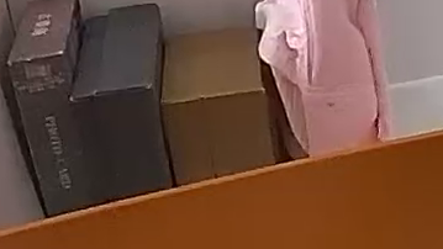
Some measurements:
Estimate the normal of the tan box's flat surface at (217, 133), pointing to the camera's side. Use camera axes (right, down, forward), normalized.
(0.02, 0.51, -0.86)
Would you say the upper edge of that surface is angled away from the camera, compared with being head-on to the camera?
no
